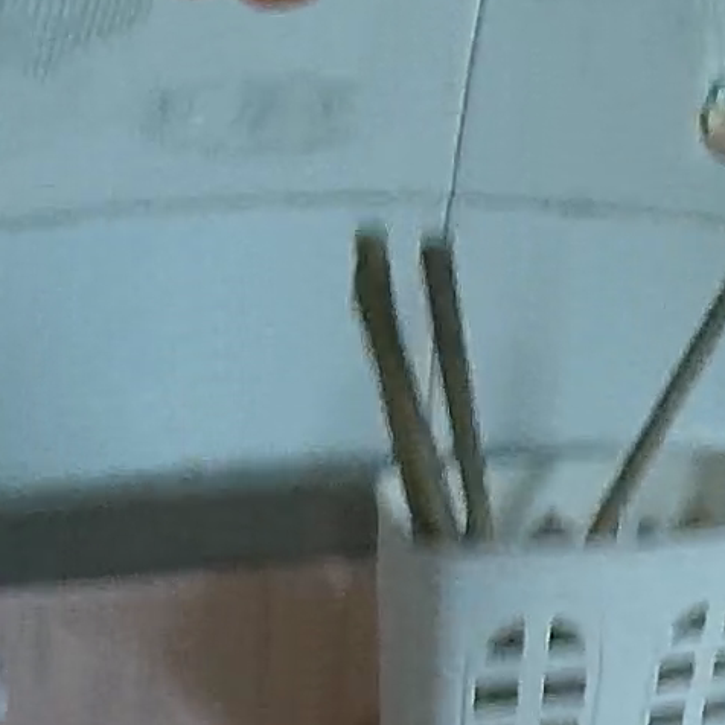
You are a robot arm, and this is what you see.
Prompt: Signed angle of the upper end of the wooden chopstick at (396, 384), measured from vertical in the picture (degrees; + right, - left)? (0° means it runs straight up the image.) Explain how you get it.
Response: Ends: upper (359, 229); lower (438, 539)
Result: -14

